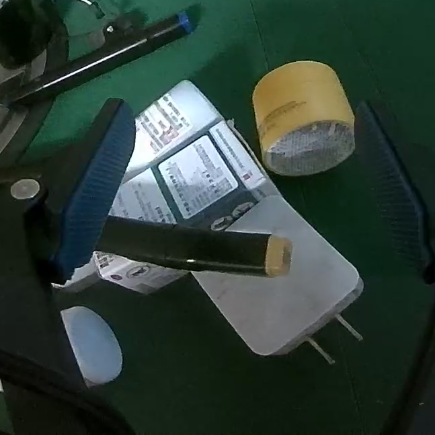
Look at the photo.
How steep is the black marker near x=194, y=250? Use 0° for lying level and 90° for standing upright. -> 5 degrees
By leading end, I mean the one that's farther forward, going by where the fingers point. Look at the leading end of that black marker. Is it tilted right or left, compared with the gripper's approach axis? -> left
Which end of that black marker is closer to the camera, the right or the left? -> right
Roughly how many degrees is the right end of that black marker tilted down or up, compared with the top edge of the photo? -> 7 degrees down
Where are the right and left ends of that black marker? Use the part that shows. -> x=292, y=258 and x=98, y=233
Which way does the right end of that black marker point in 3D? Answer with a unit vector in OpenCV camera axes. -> x=0.88, y=0.06, z=-0.48
